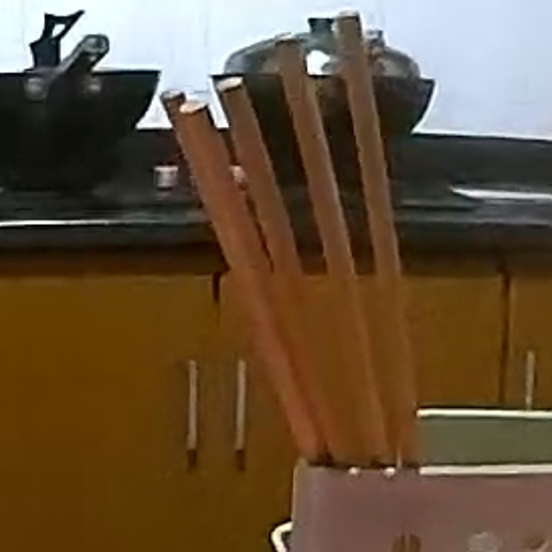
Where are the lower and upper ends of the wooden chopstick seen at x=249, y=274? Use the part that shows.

x=312, y=460 and x=182, y=89

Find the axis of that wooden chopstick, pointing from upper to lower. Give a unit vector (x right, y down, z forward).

[0.28, 0.85, 0.45]

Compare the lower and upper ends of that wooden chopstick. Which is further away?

The lower end

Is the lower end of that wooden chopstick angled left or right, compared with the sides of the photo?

Right

